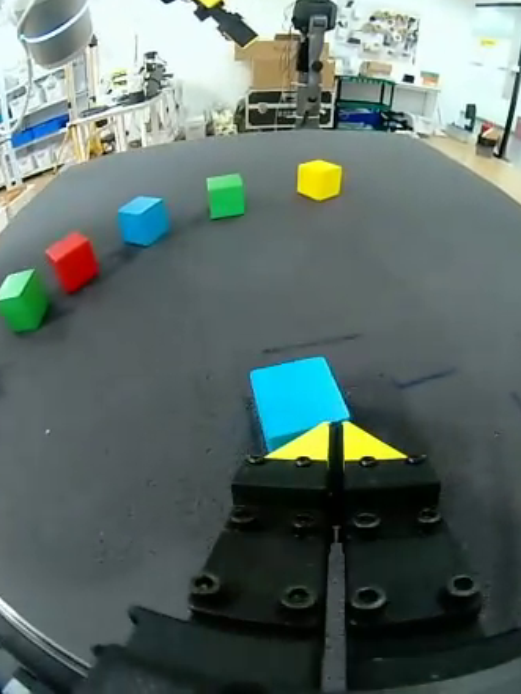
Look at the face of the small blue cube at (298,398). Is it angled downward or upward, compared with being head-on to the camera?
up
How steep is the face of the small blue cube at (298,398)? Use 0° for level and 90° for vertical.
2°
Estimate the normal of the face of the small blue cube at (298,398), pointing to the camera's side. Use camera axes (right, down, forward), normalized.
x=-0.12, y=-0.64, z=-0.76
